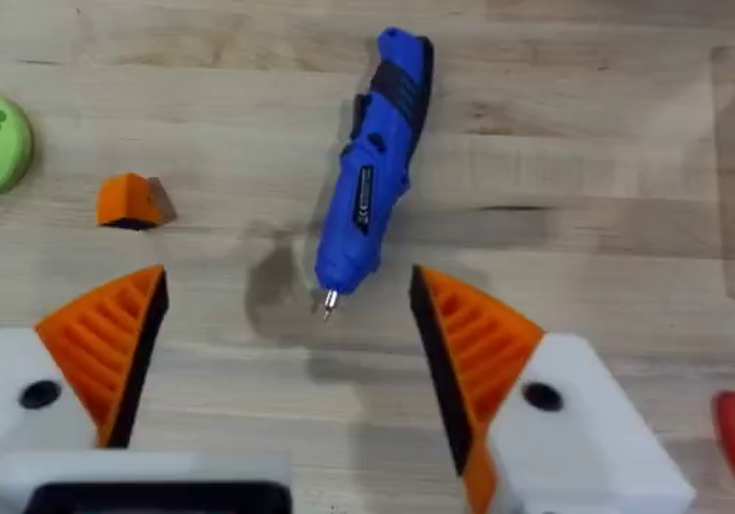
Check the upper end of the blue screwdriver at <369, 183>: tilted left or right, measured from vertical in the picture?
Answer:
Right
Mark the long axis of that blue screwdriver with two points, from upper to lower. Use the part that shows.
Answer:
<420, 34> and <322, 318>
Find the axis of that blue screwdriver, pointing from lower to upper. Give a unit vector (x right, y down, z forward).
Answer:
[0.32, -0.94, 0.06]
